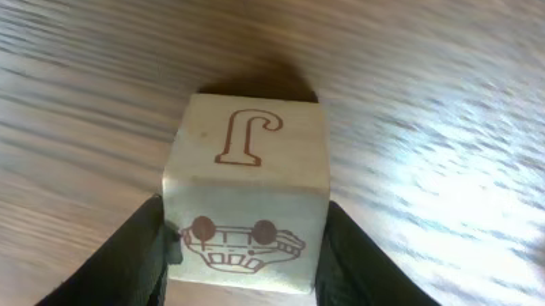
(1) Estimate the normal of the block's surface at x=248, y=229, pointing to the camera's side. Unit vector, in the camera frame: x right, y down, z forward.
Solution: [-0.02, 0.55, -0.84]
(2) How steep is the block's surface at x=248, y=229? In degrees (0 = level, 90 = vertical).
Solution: 4 degrees.
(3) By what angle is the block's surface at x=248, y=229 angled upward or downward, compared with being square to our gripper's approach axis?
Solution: 3 degrees up.
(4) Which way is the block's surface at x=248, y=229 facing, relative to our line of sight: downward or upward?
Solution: Down.
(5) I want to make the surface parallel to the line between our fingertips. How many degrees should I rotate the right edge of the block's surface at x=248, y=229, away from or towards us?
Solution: Turn it 5 degrees away from us.
